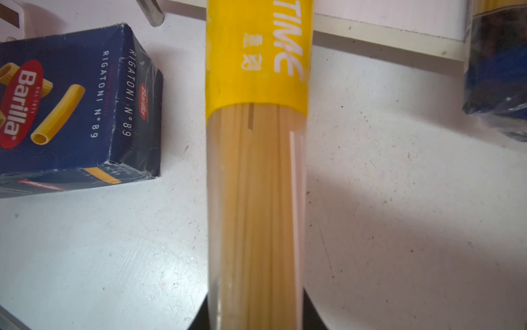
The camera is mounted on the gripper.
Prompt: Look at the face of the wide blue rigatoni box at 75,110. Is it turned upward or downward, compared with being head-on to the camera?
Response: up

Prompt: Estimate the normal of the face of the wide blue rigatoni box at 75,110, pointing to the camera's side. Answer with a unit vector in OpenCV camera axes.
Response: x=-0.02, y=-0.26, z=-0.97

